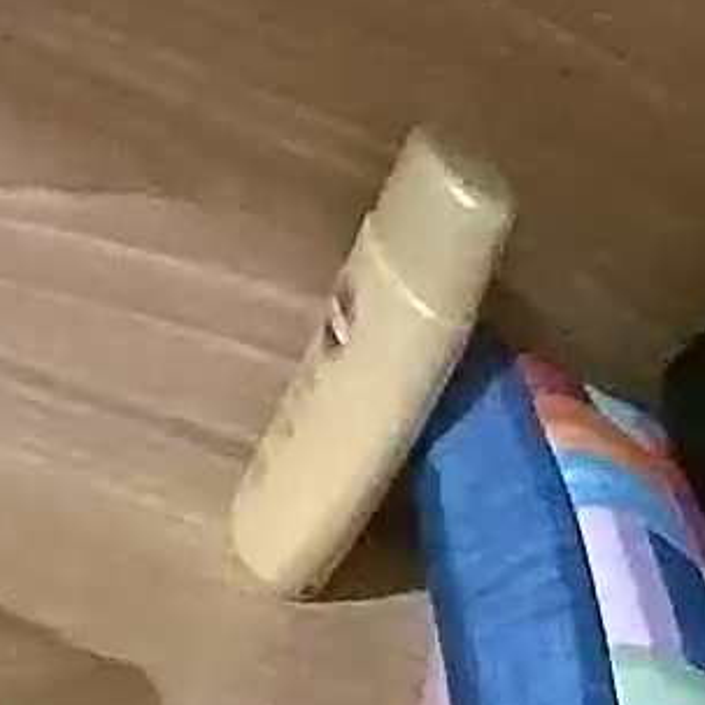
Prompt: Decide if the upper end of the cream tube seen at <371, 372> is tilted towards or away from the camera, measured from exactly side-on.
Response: Towards.

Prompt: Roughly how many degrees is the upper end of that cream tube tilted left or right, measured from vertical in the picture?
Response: 27° right.

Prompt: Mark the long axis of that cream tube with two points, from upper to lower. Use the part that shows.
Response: <471, 154> and <255, 583>

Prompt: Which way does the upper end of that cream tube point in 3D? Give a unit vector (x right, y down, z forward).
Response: (0.44, -0.79, -0.43)

